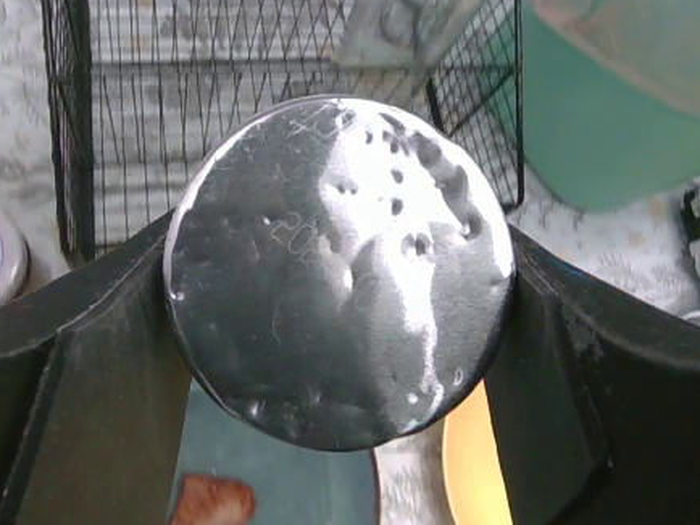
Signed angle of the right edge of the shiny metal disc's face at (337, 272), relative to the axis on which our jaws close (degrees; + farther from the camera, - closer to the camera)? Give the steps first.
Normal (right, down, forward): [0.06, 0.08, -1.00]
Line between the fingertips: [1.00, 0.00, 0.00]
Result: 3
